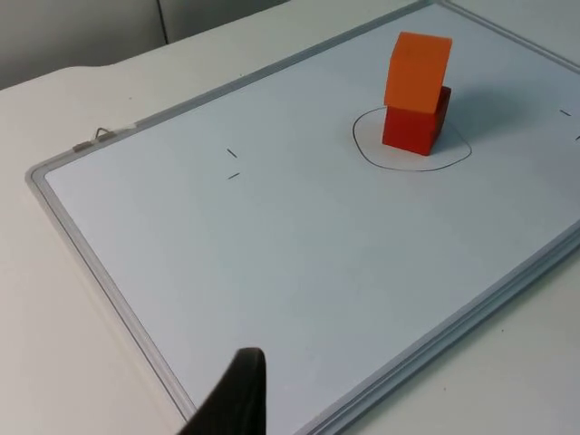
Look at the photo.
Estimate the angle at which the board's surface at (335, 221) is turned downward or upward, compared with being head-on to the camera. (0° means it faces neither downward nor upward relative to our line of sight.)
42° up
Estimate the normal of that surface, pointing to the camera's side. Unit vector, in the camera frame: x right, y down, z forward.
[-0.03, -0.68, -0.74]
